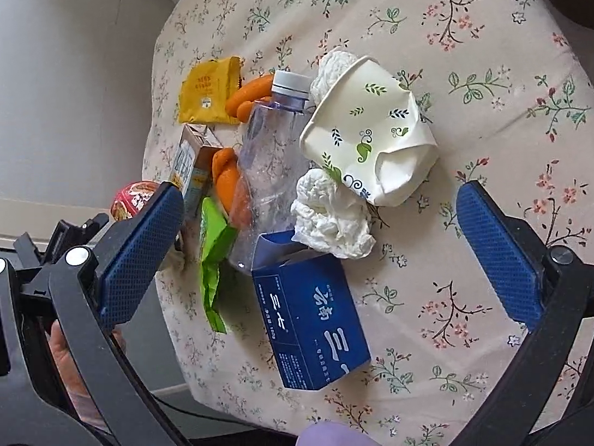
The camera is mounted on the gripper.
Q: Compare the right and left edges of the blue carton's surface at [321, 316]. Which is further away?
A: The right edge.
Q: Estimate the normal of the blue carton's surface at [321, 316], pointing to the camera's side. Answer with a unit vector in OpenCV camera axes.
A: (0.49, -0.19, -0.85)
